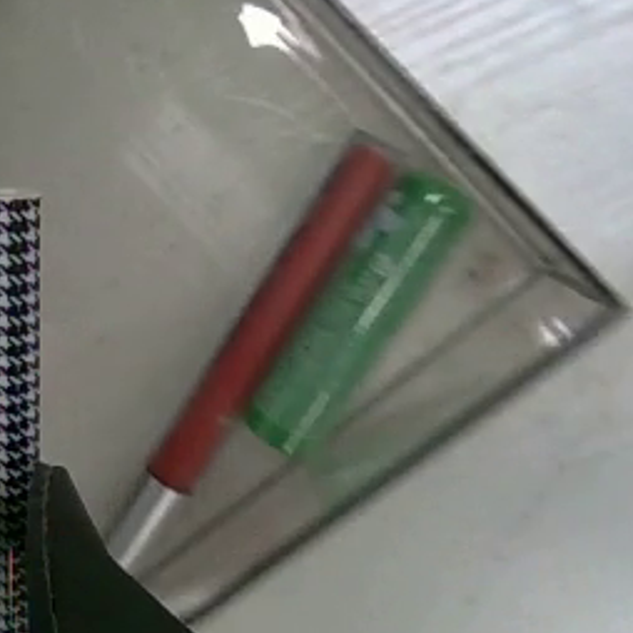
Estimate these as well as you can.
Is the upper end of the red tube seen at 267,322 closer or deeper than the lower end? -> closer
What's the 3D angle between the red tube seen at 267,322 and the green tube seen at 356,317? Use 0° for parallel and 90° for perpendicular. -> 2°
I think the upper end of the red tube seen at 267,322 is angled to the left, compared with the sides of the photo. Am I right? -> no
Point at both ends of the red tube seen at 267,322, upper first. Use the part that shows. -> 378,151 and 161,483
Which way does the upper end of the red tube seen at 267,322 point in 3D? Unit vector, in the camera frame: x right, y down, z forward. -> x=0.54, y=-0.83, z=-0.16
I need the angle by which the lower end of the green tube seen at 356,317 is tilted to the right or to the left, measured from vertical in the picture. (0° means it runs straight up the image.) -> left by 33°
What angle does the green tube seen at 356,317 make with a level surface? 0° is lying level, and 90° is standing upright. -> 3°
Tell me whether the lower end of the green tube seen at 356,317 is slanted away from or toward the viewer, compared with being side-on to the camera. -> away
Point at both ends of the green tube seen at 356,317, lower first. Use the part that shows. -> 273,446 and 443,181
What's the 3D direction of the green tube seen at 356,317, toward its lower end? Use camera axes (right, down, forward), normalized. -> x=-0.51, y=0.84, z=0.19
